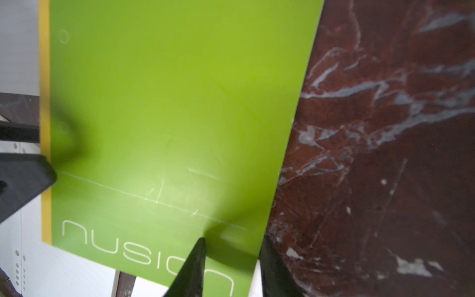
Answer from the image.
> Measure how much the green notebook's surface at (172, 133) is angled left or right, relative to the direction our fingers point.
8° left
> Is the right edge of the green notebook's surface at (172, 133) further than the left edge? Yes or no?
No
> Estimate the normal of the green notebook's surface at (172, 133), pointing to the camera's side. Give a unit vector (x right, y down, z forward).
[-0.11, 0.18, -0.98]
